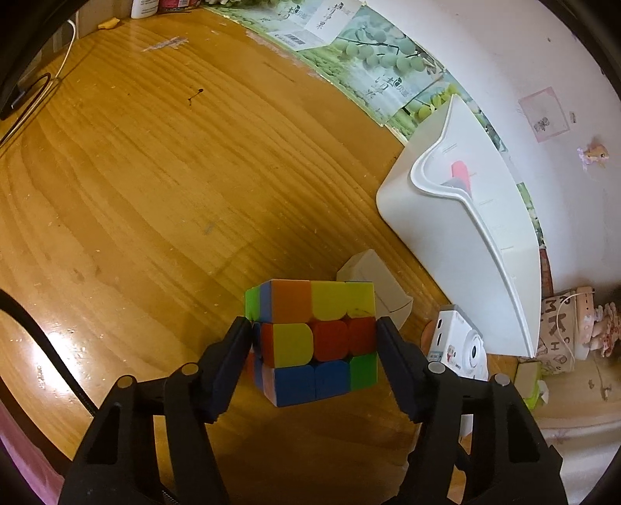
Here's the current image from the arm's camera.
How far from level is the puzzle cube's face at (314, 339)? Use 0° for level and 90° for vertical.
1°.
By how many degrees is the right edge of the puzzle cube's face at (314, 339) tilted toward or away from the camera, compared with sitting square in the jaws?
Away by 25°.
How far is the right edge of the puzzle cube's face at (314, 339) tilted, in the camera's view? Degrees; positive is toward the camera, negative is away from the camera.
-27
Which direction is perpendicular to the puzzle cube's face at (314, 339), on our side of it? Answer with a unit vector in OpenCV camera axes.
[0.43, -0.24, -0.87]
